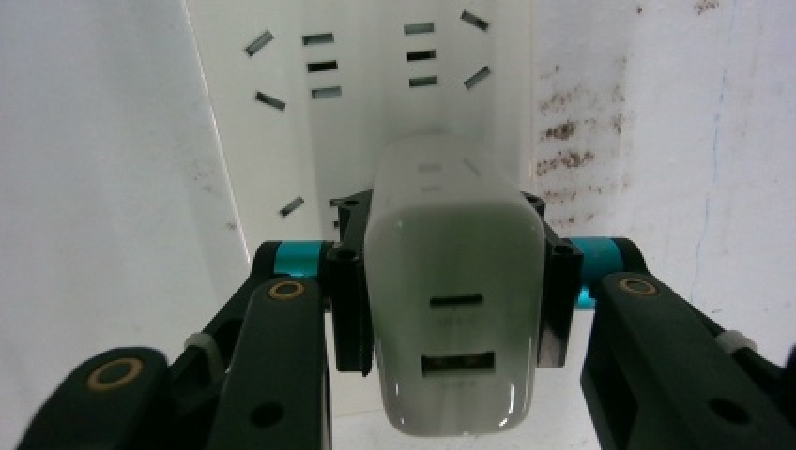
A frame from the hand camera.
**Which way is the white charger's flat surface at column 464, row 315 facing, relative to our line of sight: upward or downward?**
Down.

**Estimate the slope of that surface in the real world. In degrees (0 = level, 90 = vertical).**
4°.

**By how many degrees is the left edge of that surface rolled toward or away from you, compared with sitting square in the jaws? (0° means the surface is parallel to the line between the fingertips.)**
Toward by 1°.

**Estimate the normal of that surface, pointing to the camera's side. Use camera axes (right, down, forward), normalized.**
(0.03, 0.31, -0.95)

